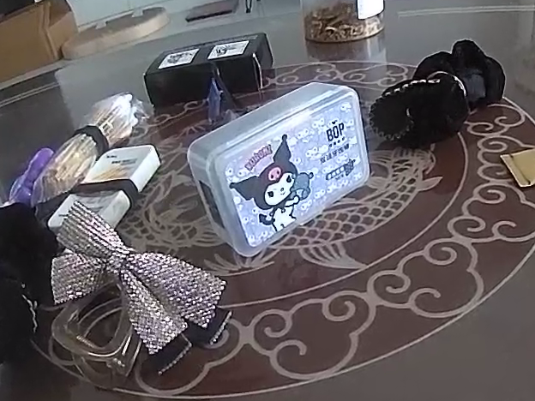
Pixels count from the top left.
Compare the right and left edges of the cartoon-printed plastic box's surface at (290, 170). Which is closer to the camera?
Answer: left
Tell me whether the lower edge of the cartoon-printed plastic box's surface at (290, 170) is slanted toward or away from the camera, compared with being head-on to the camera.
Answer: away
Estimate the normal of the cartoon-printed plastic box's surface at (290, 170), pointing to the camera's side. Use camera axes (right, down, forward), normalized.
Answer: x=0.54, y=0.30, z=-0.78
